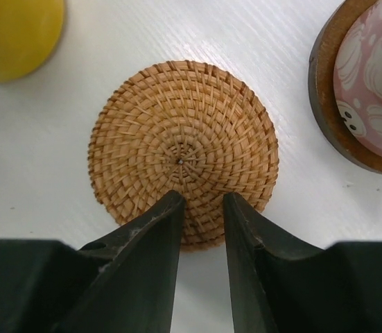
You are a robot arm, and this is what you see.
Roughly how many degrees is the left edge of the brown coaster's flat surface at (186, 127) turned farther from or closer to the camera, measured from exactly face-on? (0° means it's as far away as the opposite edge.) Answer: farther from the camera by 6°
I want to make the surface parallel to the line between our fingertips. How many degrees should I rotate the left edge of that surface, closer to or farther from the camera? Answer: turn it closer to the camera by 1°
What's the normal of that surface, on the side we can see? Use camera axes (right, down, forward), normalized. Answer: [-0.08, 0.08, -0.99]
